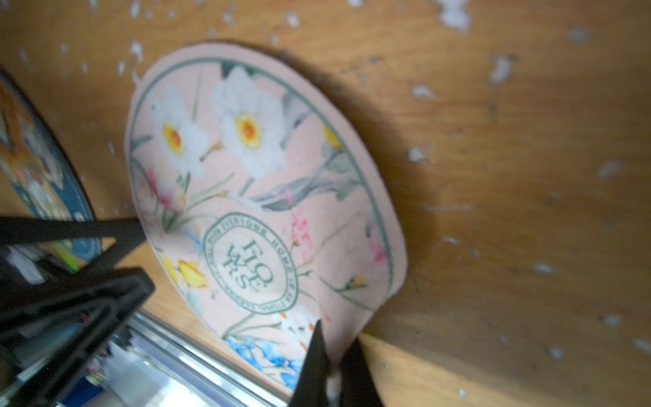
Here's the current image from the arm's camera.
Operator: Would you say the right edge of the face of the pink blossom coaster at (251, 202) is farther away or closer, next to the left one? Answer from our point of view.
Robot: closer
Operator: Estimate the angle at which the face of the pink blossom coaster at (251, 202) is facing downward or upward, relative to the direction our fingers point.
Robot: 1° upward
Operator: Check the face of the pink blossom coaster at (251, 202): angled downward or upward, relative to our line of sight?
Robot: downward
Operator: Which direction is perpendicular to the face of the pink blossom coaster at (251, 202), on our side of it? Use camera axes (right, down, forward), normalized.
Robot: [-0.44, 0.39, -0.81]
